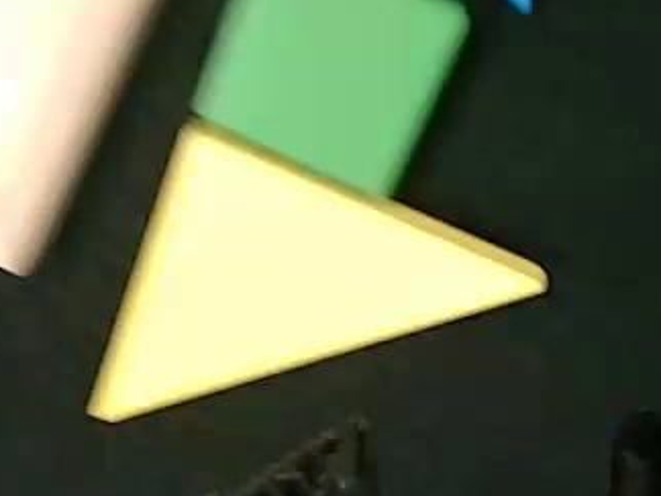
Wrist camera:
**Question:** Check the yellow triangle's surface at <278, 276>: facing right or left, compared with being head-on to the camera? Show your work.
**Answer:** Normal (right, down, forward): (-0.16, 0.43, -0.89)
Result: Left.

